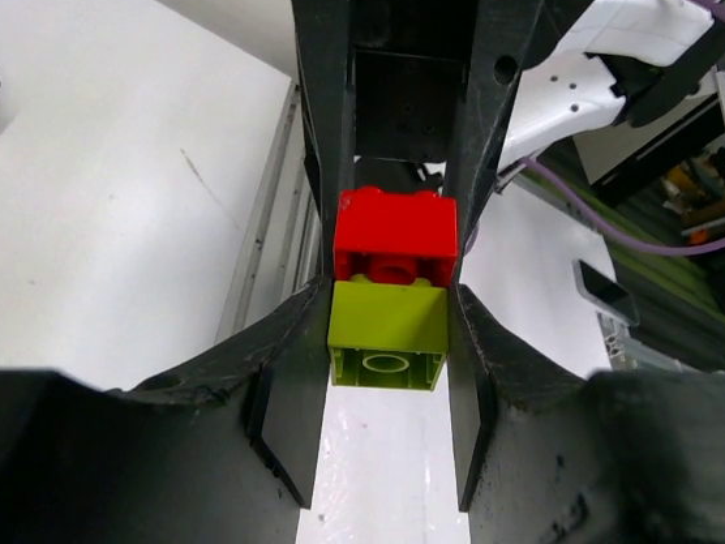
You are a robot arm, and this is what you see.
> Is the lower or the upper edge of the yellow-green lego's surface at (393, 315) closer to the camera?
lower
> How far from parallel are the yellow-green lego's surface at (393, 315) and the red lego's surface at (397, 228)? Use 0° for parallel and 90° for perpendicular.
15 degrees
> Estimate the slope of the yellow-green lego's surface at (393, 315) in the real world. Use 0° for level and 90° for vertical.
38 degrees
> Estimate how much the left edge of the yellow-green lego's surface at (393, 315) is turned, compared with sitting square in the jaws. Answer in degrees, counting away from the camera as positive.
-5
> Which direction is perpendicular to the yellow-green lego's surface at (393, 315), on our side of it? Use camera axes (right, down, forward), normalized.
(-0.01, -0.24, -0.97)
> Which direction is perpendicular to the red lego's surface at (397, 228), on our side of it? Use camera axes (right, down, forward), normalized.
(0.00, -0.48, -0.88)
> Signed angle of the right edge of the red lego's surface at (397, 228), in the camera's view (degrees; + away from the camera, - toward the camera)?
4
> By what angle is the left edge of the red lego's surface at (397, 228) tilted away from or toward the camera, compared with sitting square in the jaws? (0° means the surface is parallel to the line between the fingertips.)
toward by 4 degrees
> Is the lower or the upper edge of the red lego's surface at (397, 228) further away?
upper
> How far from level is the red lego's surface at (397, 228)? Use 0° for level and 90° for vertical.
33 degrees
